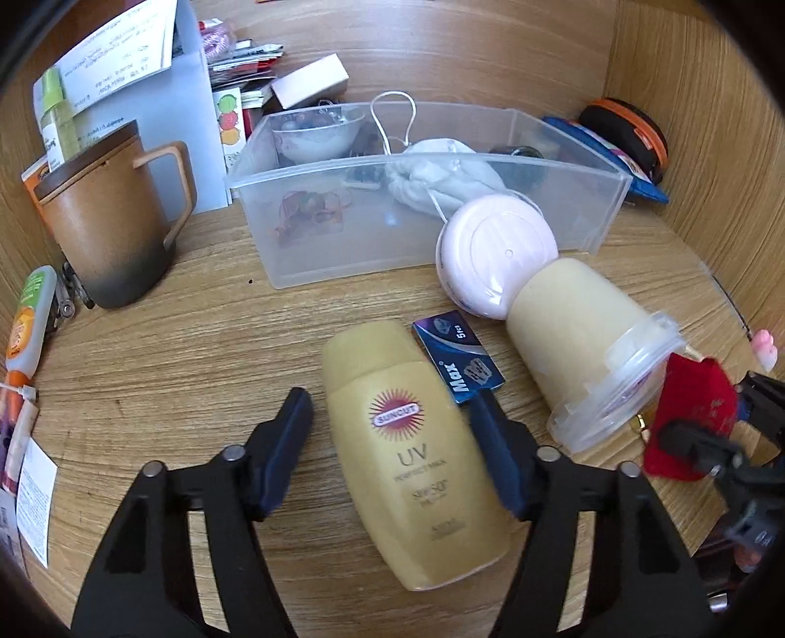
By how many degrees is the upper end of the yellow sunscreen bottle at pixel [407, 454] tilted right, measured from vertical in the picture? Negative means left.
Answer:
-23
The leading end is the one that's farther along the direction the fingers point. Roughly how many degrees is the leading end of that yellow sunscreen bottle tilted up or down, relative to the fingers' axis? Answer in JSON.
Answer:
{"direction": "up", "degrees": 37}
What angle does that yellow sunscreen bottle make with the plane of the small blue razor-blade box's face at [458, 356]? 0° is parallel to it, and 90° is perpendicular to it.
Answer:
4 deg.
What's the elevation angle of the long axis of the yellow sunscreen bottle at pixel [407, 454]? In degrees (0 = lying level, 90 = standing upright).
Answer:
2 deg.
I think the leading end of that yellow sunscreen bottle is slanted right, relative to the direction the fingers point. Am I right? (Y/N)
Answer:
N
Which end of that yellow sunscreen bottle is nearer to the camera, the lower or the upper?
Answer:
The lower end.
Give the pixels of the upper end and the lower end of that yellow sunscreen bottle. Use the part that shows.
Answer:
[356, 325] and [463, 578]
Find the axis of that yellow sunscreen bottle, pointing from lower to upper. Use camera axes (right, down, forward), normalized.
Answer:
[-0.35, -0.74, 0.57]
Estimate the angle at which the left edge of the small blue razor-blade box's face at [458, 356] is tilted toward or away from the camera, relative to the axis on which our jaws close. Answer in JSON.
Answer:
{"direction": "toward", "degrees": 2}
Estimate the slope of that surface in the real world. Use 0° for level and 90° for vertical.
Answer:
3 deg.
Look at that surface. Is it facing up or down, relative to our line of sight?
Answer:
Up.
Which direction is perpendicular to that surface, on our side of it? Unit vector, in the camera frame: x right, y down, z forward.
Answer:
[0.06, -0.67, -0.74]
